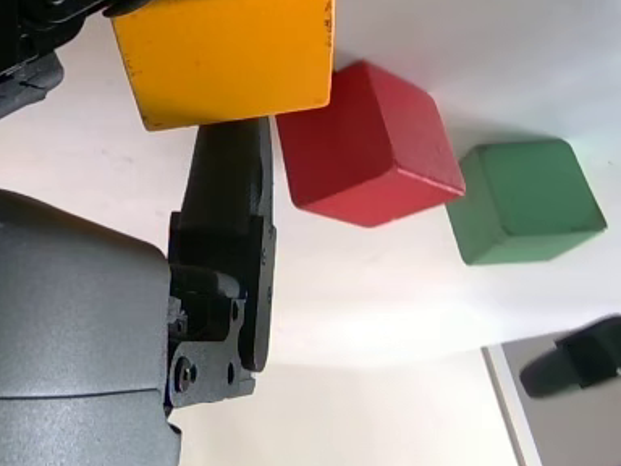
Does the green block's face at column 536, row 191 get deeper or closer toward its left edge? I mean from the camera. Closer
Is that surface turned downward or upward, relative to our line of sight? Upward
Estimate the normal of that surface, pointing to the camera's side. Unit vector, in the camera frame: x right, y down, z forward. x=0.19, y=-0.31, z=-0.93
